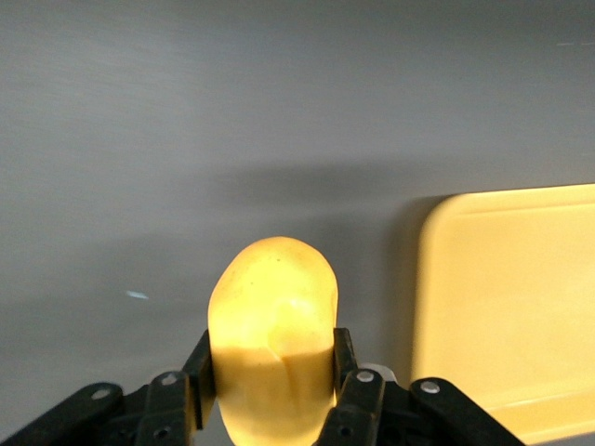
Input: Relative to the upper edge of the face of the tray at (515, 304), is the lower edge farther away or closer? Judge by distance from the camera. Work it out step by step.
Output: Normal (right, down, forward): x=0.18, y=0.25, z=-0.95
Result: Farther away
